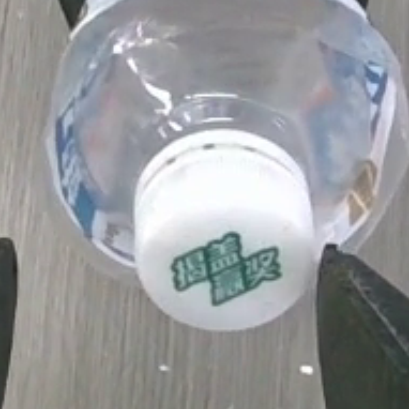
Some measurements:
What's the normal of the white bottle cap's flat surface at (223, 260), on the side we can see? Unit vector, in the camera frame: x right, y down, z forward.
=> (0.02, 0.53, -0.85)
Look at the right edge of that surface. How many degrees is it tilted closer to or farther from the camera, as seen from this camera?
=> 3 degrees farther from the camera
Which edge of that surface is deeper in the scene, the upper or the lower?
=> the lower edge
